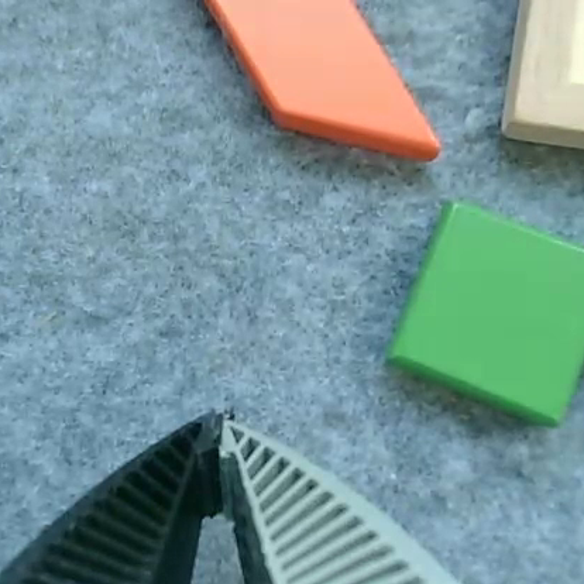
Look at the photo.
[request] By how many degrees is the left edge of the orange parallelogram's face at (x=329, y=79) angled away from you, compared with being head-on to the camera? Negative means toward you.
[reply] -3
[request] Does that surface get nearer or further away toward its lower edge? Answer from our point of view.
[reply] nearer
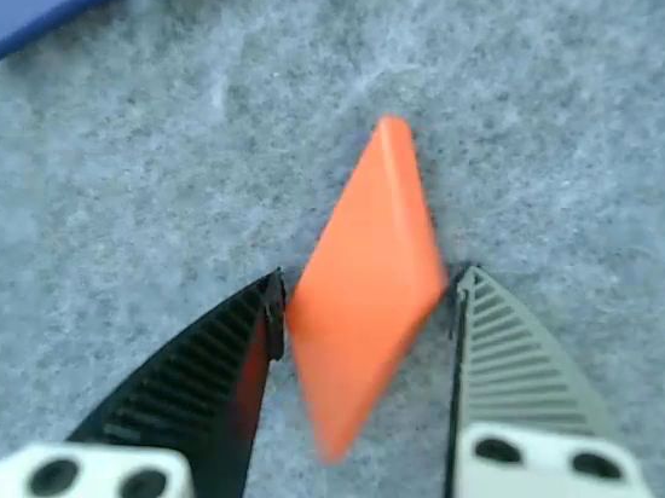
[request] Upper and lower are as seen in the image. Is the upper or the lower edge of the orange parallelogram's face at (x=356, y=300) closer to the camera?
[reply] upper
